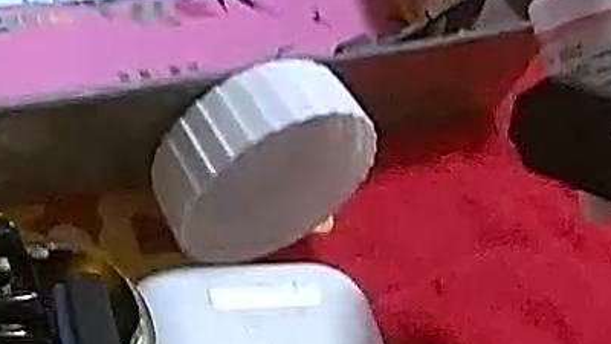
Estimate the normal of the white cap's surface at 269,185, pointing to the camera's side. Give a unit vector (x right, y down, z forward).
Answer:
x=0.52, y=0.70, z=-0.49
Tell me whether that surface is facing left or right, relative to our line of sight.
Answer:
Right.
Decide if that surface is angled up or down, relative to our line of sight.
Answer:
Down.
